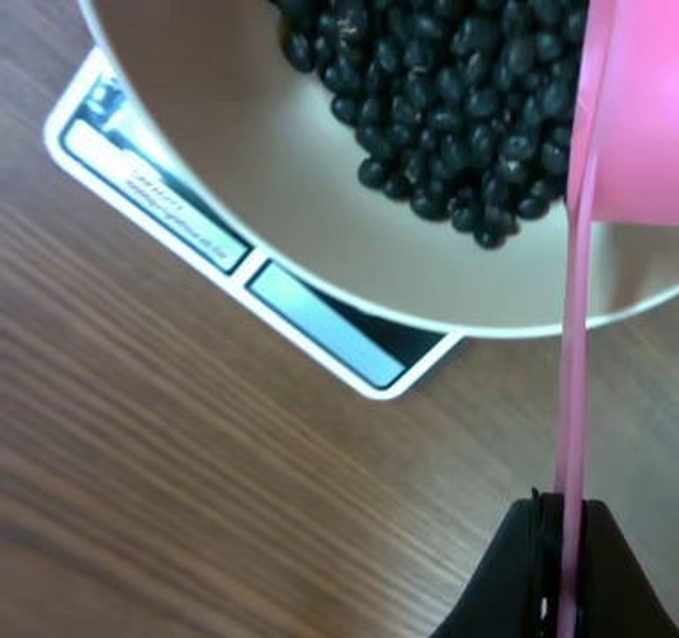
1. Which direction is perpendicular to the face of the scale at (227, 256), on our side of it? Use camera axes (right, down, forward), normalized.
x=-0.28, y=0.43, z=-0.86
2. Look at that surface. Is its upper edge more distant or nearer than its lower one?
nearer
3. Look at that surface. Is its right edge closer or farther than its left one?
closer
